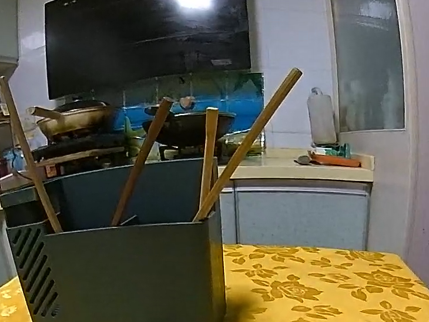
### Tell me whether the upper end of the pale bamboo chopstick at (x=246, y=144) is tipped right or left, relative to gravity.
right

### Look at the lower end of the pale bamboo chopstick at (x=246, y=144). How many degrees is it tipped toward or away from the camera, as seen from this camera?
22° away

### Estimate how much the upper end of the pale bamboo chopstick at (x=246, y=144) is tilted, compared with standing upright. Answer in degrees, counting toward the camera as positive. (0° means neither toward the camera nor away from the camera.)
25

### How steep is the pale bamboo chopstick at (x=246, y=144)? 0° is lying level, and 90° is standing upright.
51°

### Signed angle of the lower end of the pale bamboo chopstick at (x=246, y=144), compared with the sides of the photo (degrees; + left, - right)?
34

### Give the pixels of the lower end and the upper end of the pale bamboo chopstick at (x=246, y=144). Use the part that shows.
(x=197, y=222) and (x=298, y=69)

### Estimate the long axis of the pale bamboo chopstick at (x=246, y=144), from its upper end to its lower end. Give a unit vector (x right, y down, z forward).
[-0.44, 0.79, 0.43]

